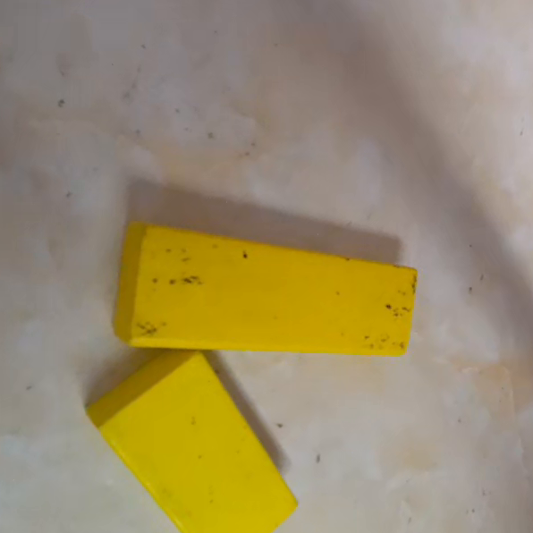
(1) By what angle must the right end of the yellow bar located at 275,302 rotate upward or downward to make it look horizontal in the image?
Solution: Turn it 8° upward.
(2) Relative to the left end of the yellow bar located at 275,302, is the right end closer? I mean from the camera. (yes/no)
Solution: No.
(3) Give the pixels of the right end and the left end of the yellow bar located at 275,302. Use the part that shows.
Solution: 412,320 and 119,281
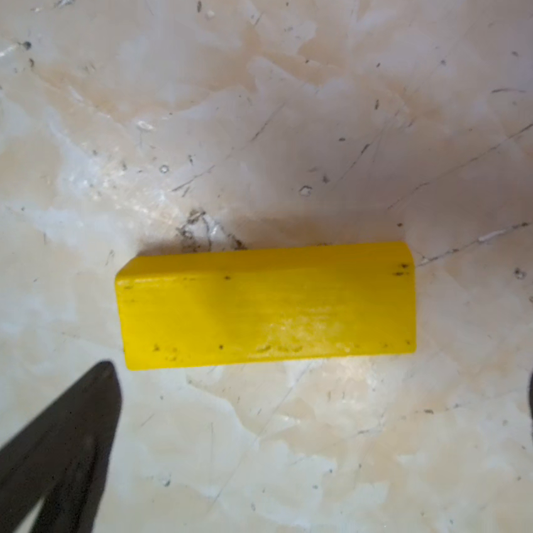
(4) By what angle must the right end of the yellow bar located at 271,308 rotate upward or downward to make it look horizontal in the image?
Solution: Turn it 4° downward.
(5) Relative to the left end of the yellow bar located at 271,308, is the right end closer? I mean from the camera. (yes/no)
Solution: Yes.
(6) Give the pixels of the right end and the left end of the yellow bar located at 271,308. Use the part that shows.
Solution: 418,297 and 112,319
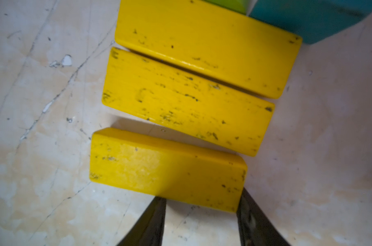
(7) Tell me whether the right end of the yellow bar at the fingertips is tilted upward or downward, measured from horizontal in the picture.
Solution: Downward.
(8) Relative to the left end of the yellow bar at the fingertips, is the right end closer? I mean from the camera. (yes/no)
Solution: Yes.
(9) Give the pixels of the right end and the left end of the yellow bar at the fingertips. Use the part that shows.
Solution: 245,188 and 85,152
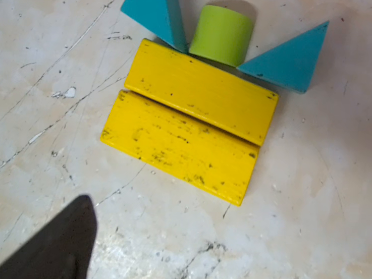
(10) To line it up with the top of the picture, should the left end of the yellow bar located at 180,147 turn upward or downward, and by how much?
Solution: Turn it 26° downward.
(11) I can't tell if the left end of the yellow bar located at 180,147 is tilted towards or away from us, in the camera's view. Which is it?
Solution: Away from us.
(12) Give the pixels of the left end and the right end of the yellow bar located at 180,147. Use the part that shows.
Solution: 108,112 and 250,181
